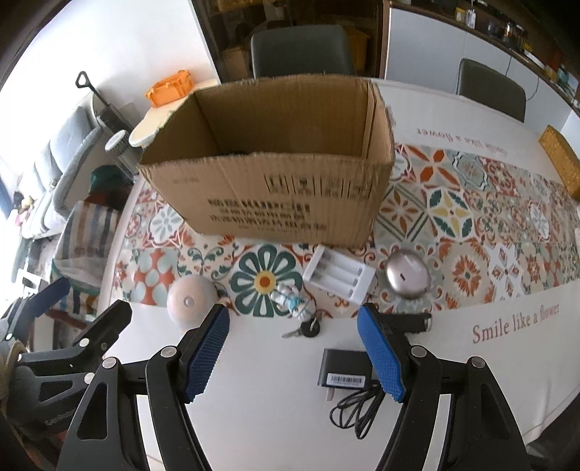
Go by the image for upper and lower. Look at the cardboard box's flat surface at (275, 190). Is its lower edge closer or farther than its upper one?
farther
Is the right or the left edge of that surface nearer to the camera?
the right edge
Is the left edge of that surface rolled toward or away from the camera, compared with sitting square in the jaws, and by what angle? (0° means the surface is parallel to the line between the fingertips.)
away from the camera by 9 deg
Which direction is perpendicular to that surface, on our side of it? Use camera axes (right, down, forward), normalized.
x=-0.17, y=0.90, z=-0.40
